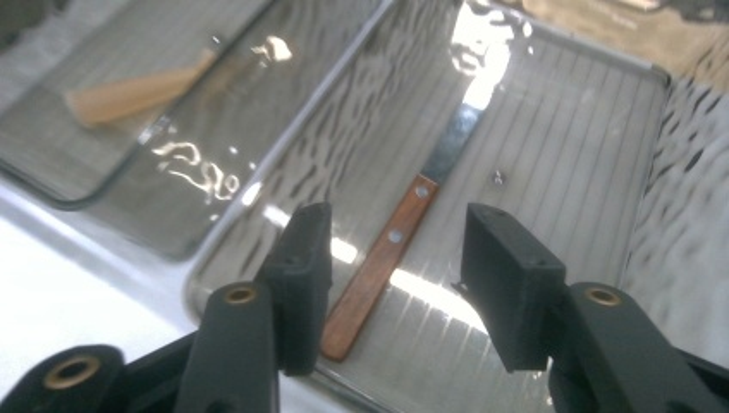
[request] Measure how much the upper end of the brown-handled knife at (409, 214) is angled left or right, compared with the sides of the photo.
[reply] 30° right
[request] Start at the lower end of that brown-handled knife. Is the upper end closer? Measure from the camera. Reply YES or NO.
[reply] NO
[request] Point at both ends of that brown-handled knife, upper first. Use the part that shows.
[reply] (495, 67) and (325, 356)
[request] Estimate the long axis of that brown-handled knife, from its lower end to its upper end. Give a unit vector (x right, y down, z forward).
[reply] x=0.51, y=-0.78, z=0.37
